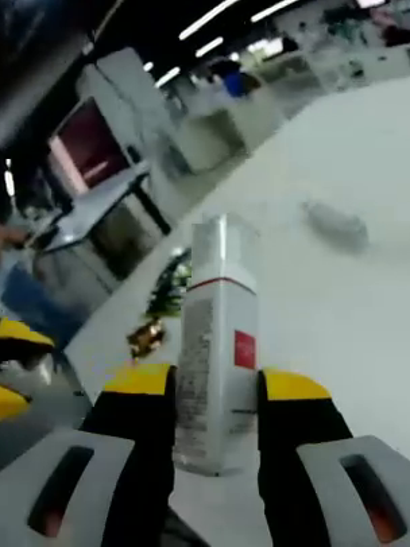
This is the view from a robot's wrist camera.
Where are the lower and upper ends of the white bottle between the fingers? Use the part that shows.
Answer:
(212, 475) and (226, 214)
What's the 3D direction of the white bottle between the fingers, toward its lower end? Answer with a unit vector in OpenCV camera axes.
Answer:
x=-0.08, y=0.89, z=-0.45
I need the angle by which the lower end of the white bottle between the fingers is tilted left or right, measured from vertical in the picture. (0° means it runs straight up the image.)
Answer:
3 deg left
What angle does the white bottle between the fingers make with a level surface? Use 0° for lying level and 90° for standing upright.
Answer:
21 deg
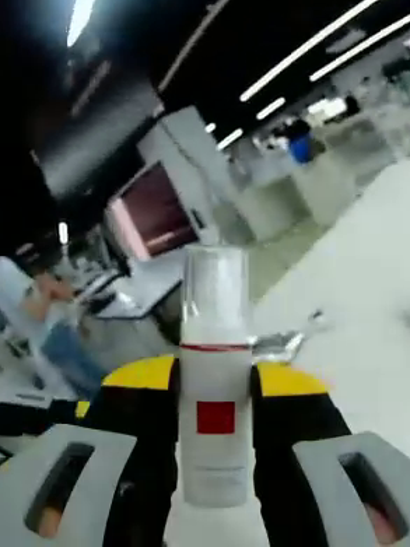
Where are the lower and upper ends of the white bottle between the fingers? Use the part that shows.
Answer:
(216, 507) and (214, 247)
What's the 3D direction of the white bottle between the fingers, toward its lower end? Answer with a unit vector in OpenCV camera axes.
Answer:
x=0.00, y=1.00, z=-0.10
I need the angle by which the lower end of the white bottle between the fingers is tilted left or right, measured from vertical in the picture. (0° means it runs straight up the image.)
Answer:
0 deg
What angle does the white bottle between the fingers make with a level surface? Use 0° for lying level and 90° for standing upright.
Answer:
53 deg
